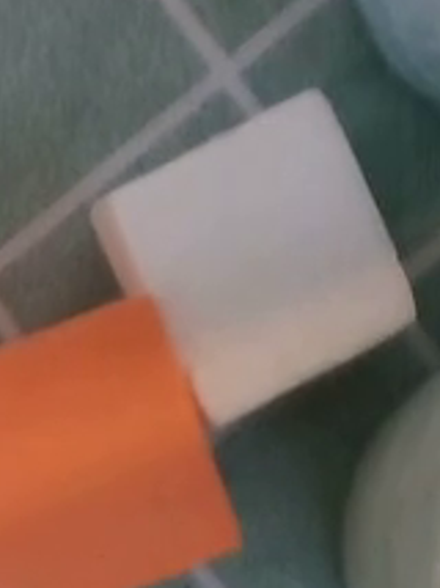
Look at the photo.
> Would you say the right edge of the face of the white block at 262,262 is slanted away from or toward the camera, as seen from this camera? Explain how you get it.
Normal (right, down, forward): x=0.20, y=-0.12, z=-0.97
Result: away from the camera
